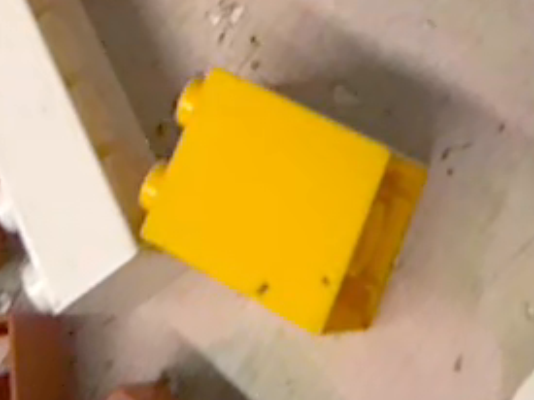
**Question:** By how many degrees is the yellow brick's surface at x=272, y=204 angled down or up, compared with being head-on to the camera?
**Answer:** 3° up

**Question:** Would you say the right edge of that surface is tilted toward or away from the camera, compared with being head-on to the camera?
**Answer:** toward the camera

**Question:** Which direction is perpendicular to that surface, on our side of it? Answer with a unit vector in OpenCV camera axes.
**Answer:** (-0.33, -0.05, -0.94)

